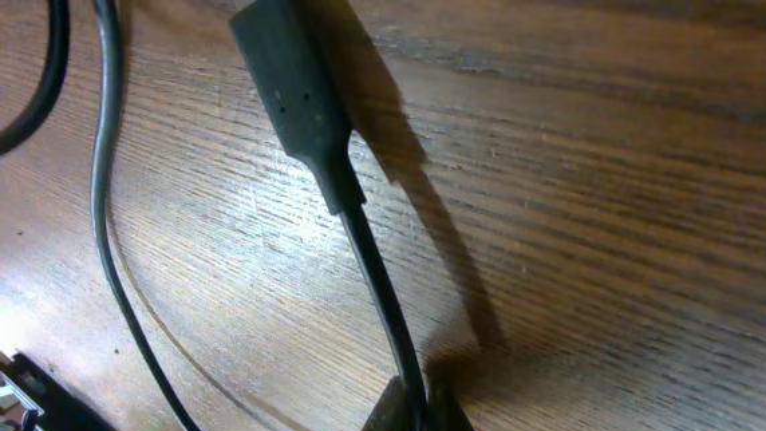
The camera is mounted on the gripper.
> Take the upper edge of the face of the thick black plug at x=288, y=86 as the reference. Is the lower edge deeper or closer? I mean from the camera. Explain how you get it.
Normal (right, down, forward): x=-0.58, y=0.30, z=-0.75
Result: deeper
